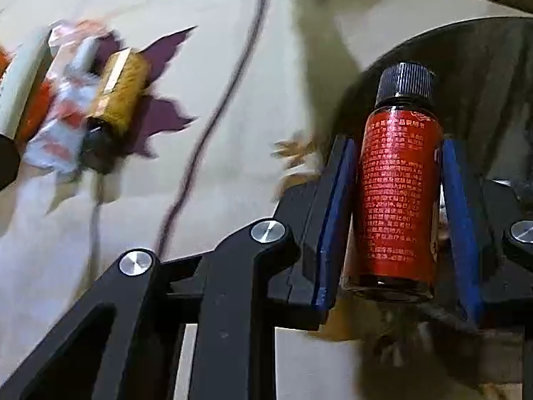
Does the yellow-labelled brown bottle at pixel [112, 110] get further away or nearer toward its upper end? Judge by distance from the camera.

Further away.

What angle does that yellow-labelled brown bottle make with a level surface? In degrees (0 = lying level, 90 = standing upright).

5°.

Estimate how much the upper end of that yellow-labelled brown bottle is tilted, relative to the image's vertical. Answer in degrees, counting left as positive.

-19

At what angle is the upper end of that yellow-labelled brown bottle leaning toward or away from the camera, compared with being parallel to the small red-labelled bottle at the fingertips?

7° away.

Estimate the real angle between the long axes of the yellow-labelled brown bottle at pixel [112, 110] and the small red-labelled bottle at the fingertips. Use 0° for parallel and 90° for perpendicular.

9°.

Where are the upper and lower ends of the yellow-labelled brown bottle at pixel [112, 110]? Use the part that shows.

[134, 50] and [94, 170]

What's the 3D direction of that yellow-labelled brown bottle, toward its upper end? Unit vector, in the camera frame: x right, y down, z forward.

(0.08, -0.91, 0.40)

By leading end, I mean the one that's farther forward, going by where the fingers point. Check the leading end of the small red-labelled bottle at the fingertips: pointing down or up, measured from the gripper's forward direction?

Up.

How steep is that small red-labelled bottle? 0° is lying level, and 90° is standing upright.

7°.

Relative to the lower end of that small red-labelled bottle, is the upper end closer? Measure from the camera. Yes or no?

No.

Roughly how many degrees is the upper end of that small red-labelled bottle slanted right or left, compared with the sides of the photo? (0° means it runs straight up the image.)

3° right.

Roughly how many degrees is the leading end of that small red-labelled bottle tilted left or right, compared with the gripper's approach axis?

4° right.

